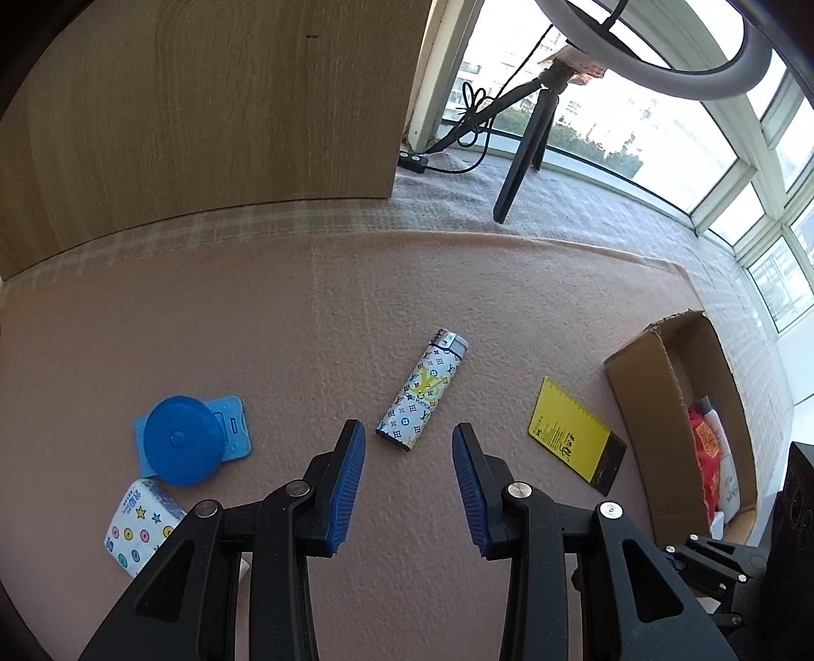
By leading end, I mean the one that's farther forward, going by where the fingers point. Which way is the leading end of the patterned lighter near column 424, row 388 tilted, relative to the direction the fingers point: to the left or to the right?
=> To the right.
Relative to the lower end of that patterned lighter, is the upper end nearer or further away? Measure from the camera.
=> Further away.
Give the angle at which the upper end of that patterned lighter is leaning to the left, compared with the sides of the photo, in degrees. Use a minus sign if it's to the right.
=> -31
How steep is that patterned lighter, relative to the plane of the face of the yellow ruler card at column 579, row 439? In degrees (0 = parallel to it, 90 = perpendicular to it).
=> 2 degrees.
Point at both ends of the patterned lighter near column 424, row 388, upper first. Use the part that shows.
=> column 456, row 334 and column 391, row 442
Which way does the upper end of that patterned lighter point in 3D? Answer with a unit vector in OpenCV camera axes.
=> [0.49, -0.69, 0.53]
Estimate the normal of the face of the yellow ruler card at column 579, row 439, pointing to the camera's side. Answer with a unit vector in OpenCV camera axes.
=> [0.19, -0.48, -0.86]
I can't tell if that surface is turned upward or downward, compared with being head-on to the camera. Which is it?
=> Upward.
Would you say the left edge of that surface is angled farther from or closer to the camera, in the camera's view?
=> Closer to the camera.
